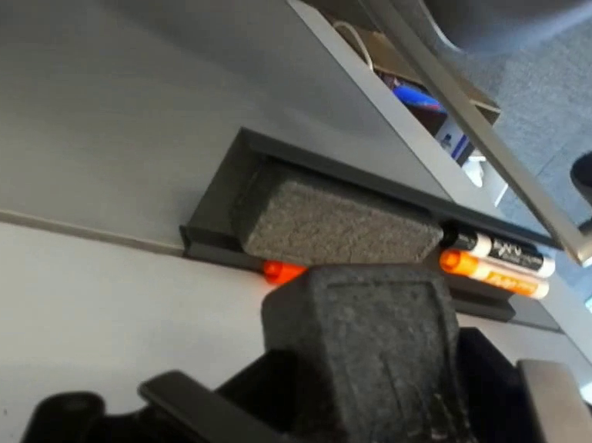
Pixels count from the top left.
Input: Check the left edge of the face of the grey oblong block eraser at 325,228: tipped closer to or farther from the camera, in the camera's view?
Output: Closer to the camera
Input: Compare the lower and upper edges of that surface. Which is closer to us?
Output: The upper edge
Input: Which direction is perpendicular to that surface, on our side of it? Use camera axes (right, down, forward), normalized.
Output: [0.29, 0.59, -0.75]
